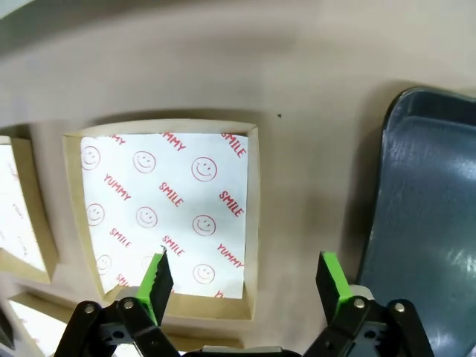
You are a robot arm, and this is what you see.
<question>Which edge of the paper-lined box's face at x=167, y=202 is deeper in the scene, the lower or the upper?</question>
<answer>The lower edge</answer>
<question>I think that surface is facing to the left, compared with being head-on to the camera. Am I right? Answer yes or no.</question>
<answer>Yes</answer>
